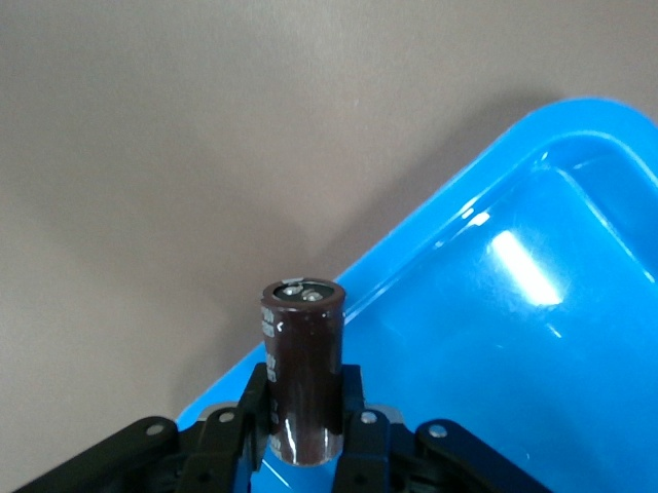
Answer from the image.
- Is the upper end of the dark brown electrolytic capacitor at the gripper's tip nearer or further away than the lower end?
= nearer
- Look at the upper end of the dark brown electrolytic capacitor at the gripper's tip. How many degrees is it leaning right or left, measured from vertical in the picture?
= 3 degrees left
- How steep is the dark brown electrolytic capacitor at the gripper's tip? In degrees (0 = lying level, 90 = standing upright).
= 2 degrees
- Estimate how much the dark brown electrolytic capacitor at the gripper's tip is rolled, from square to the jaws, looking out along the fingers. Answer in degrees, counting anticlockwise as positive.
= 0
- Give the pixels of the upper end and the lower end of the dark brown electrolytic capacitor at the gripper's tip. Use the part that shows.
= 298,278 and 307,467
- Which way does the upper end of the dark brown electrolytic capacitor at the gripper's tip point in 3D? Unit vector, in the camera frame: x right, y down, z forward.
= x=-0.02, y=-0.98, z=-0.21
